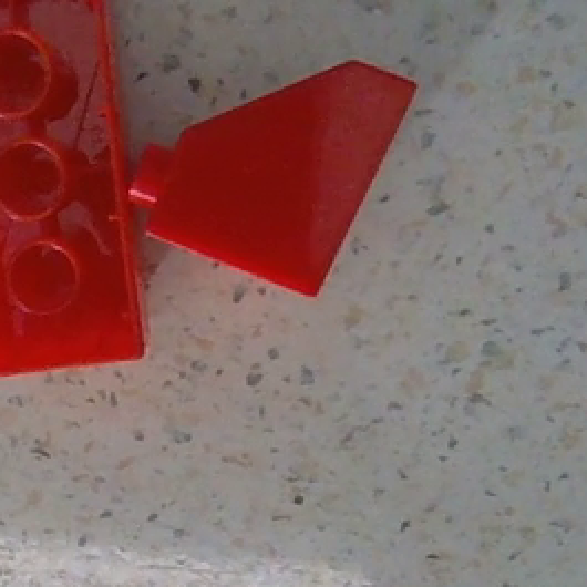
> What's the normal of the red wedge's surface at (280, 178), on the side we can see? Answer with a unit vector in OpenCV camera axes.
[0.08, 0.13, -0.99]
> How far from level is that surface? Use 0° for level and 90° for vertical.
1 degree
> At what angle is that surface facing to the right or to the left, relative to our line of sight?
4 degrees to the right
